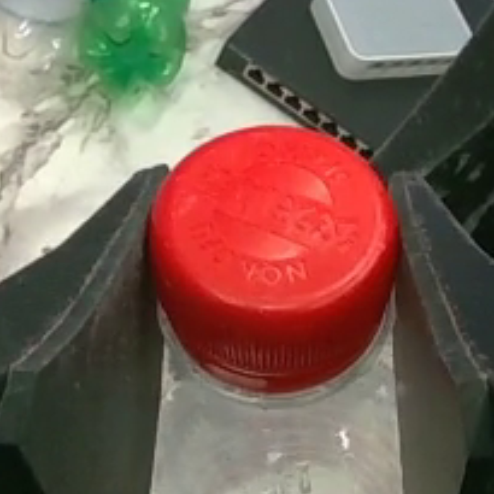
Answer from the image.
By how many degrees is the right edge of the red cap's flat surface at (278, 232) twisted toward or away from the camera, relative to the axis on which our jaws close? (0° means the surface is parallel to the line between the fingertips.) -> Away by 1°.
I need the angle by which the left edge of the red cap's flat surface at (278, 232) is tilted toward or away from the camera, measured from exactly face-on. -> Away by 2°.
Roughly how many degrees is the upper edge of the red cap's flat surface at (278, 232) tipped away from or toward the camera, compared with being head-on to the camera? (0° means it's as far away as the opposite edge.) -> Away by 34°.
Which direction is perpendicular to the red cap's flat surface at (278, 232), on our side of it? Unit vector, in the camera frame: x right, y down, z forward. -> [-0.05, -0.55, -0.83]
